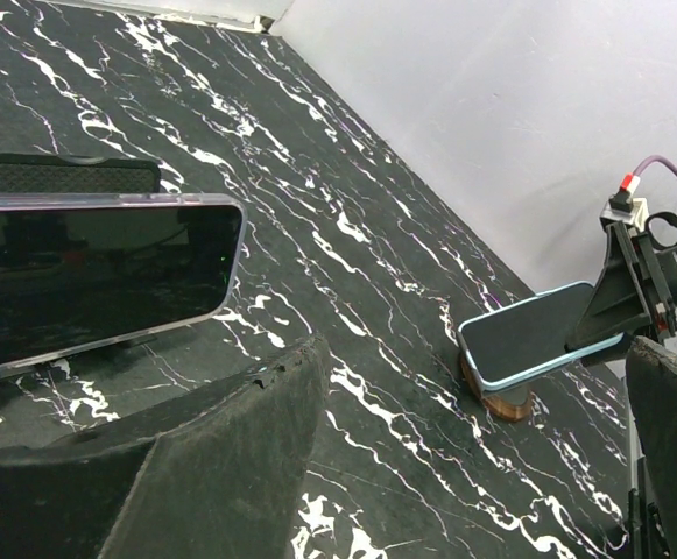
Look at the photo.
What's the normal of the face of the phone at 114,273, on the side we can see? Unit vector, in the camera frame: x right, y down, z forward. [0.74, 0.44, -0.52]
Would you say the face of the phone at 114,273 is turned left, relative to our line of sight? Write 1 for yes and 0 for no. 0
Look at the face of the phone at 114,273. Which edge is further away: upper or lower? The lower edge
